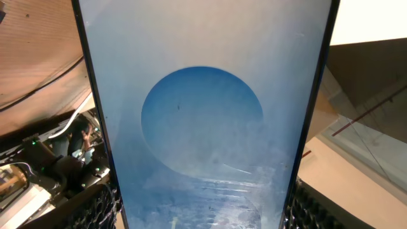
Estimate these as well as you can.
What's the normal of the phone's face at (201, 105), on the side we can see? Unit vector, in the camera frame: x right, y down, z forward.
x=-0.02, y=0.38, z=-0.92
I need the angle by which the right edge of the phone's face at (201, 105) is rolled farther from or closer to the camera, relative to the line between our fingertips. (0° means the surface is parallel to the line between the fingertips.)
1 degree closer to the camera
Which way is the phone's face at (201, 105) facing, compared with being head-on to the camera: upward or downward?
Downward
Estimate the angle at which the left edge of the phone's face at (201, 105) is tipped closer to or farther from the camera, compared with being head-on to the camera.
2 degrees farther from the camera
